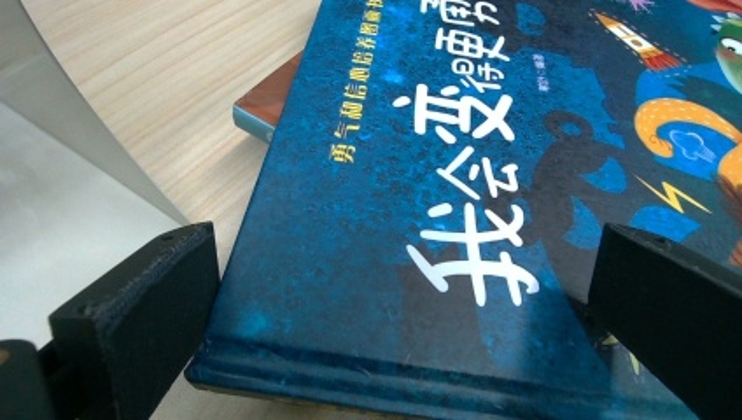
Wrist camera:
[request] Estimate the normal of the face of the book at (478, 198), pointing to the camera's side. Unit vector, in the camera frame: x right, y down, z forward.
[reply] x=0.10, y=-0.52, z=-0.85
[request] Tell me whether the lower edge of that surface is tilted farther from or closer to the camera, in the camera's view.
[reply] closer to the camera
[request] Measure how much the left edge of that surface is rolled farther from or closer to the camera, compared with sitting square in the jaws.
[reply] 6 degrees closer to the camera
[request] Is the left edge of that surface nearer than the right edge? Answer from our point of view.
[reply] yes
